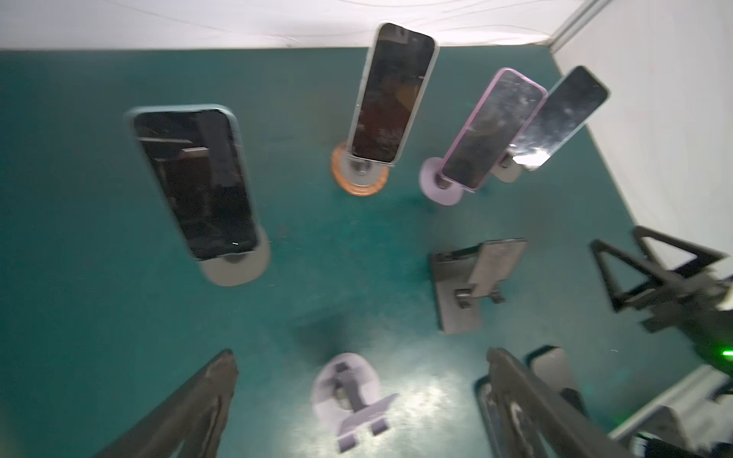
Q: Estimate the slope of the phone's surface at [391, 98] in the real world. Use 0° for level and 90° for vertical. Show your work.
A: Normal (right, down, forward): [0.06, 0.68, -0.73]
Up: [0.26, -0.26, -0.93]
Result: 59°
